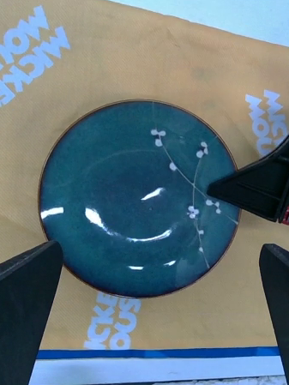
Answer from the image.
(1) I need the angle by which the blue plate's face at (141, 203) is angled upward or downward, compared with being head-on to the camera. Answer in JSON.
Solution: {"direction": "down", "degrees": 2}
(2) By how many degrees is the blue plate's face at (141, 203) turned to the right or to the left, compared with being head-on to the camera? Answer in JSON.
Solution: {"direction": "right", "degrees": 7}
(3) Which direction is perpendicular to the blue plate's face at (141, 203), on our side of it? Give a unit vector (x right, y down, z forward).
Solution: [0.13, 0.00, -0.99]
